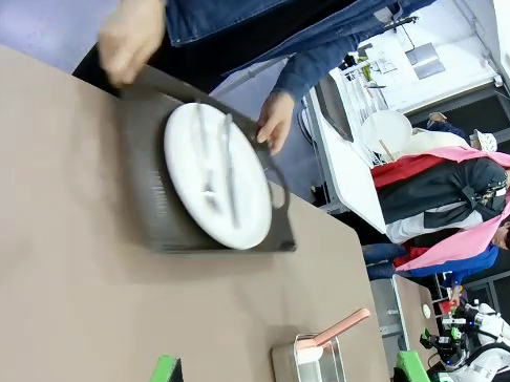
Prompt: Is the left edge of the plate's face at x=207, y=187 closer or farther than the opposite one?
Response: closer

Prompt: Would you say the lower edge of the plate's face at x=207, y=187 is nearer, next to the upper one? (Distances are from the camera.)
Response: yes

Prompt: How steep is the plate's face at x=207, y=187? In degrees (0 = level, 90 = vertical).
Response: 3°

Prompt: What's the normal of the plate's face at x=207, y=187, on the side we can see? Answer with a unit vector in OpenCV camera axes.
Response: x=0.78, y=-0.35, z=-0.52

